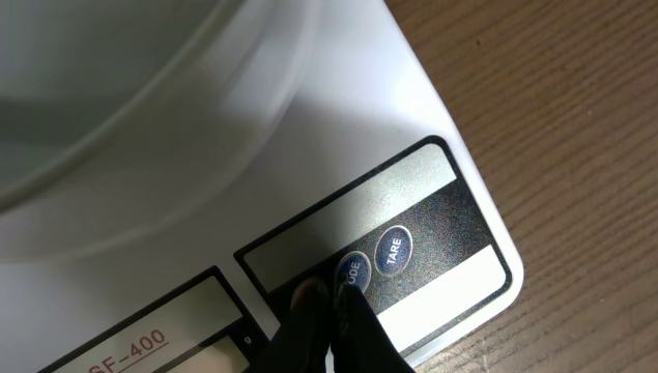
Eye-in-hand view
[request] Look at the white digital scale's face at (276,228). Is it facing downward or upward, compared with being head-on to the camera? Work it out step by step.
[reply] Normal (right, down, forward): [0.10, 0.10, -0.99]
Result: down
